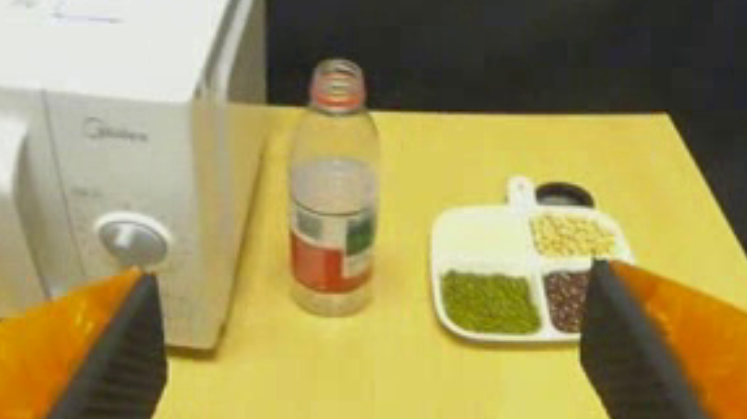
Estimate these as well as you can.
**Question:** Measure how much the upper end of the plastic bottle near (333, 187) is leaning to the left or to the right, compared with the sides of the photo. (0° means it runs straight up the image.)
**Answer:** 2 degrees right

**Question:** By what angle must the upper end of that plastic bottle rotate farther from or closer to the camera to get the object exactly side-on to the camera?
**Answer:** turn it 33 degrees farther from the camera

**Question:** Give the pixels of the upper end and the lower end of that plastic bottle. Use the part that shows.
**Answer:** (337, 60) and (329, 313)

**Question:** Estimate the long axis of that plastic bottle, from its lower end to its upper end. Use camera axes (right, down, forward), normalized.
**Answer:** [0.04, -0.83, -0.55]

